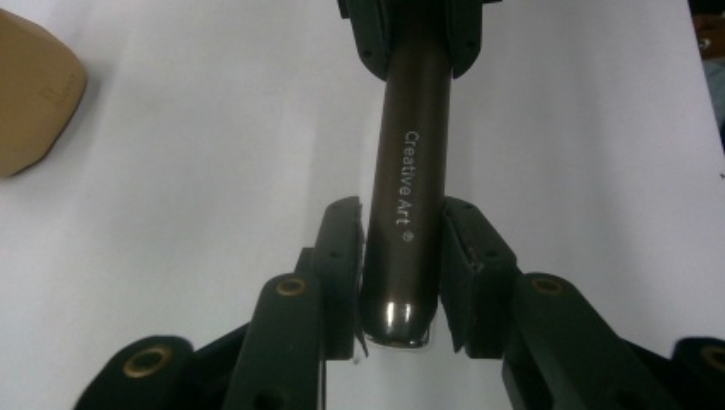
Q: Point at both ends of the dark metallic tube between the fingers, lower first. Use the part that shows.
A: (394, 346) and (428, 0)
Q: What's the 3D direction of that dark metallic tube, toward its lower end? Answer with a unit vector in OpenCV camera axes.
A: (-0.12, 0.98, -0.16)
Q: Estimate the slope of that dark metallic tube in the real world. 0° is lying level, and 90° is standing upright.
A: 11°
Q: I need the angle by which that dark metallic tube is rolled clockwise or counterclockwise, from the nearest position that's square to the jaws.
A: clockwise by 7°
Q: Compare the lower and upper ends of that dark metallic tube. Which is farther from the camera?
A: upper
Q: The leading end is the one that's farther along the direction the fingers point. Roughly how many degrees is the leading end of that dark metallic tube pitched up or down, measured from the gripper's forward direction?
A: up by 63°
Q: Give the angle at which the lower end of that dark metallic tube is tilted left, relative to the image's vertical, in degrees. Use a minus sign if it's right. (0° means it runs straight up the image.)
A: 6
